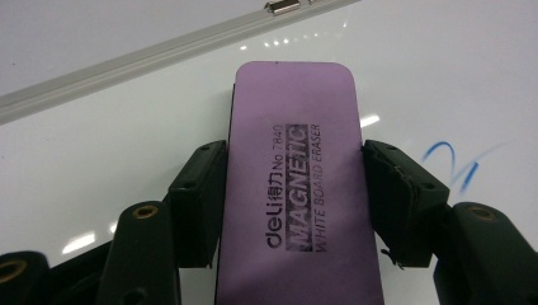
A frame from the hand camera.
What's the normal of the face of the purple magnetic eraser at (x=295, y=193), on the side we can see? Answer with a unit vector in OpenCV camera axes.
(0.01, -0.41, -0.91)
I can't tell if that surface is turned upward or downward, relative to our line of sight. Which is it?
Up.
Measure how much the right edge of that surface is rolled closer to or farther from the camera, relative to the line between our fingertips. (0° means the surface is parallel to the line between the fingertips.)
0°.
